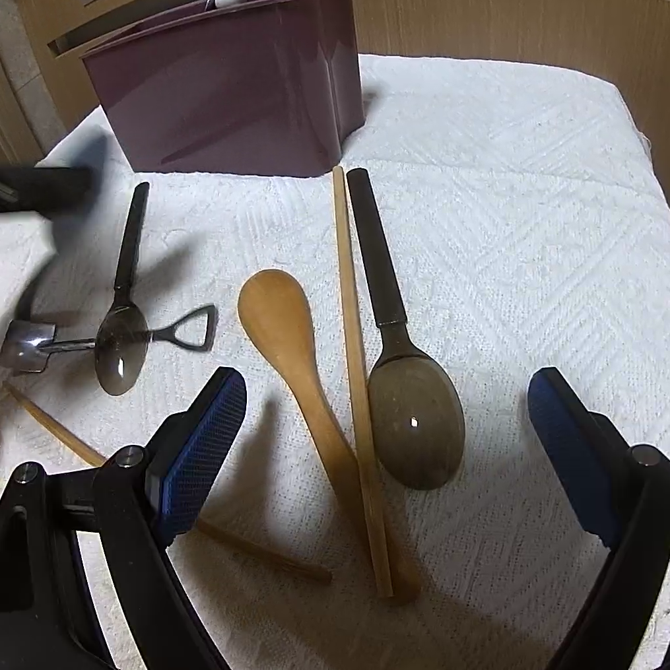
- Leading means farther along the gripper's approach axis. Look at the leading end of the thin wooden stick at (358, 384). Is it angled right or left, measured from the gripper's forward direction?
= left
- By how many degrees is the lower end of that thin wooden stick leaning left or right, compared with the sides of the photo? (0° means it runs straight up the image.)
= right by 7°
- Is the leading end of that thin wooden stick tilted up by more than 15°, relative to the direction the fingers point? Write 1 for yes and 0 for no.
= 1
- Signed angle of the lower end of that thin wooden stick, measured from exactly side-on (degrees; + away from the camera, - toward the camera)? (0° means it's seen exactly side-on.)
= -37
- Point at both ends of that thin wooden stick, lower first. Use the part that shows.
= (386, 597) and (337, 165)
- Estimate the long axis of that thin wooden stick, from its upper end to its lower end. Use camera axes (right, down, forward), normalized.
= (0.06, 0.83, -0.56)
